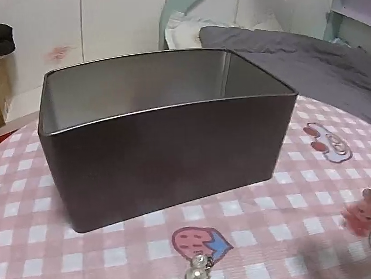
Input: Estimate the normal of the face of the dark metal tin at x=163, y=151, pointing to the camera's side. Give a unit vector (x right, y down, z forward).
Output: x=0.39, y=0.53, z=-0.75
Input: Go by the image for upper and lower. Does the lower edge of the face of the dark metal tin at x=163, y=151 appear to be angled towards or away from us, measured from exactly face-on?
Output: Away
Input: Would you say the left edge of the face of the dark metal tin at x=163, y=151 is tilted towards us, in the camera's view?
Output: Yes
